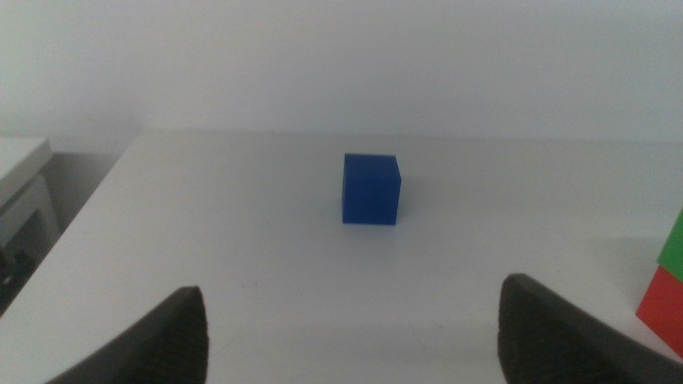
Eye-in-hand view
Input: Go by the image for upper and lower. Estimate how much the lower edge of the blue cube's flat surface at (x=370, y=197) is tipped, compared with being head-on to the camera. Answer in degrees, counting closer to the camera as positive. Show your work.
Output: Normal (right, down, forward): [-0.01, 0.56, -0.83]
Result: -35
